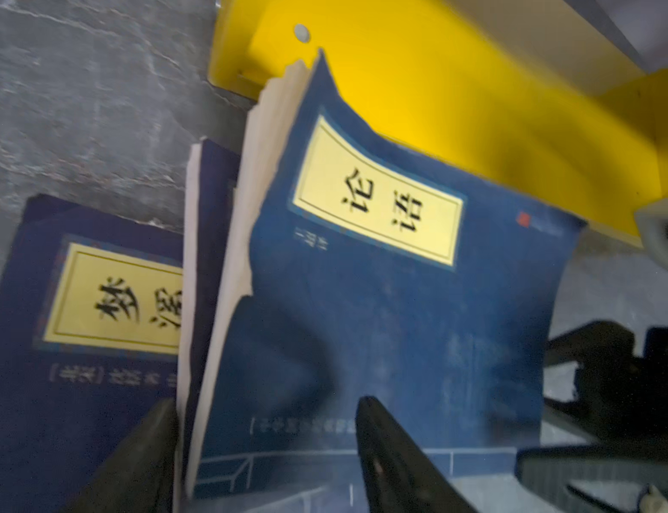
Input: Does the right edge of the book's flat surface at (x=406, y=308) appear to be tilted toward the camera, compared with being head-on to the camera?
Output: No
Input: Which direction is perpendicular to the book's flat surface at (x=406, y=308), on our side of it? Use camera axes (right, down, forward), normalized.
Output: x=0.57, y=-0.04, z=-0.82
